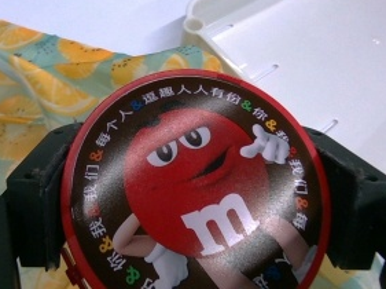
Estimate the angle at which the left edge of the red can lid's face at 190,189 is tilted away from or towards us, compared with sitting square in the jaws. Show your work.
Normal (right, down, forward): [0.18, -0.22, -0.96]
Line between the fingertips: [0.99, 0.00, 0.12]
Result: 3° towards
